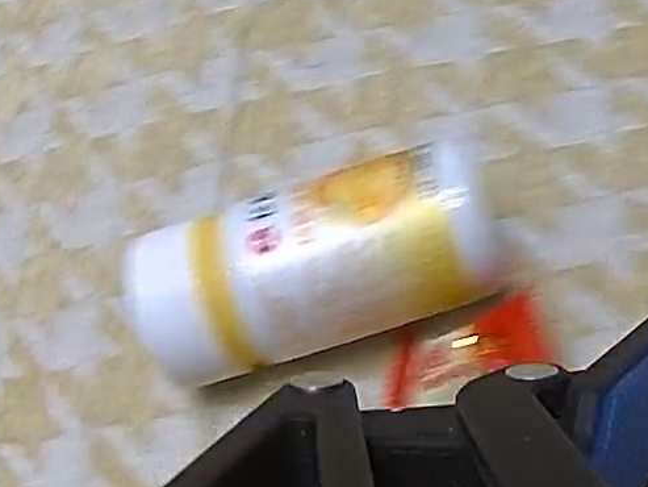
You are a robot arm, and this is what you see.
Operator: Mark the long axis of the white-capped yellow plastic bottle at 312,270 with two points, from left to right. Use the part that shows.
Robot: 133,329 and 495,210
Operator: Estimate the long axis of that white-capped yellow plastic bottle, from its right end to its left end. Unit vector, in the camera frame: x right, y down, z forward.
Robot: [-0.93, 0.30, 0.19]
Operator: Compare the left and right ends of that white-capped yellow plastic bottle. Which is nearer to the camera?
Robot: the right end
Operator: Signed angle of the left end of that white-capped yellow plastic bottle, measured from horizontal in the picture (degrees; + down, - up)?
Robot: 18
